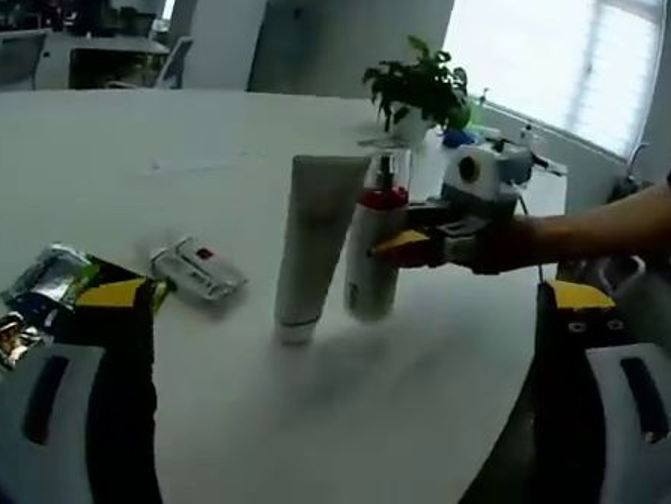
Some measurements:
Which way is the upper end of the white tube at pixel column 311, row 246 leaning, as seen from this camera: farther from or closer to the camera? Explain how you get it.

Ends: upper column 334, row 148; lower column 290, row 343
Axis, lower to upper (right, down, forward): [0.21, -0.79, -0.57]
Result: Closer.

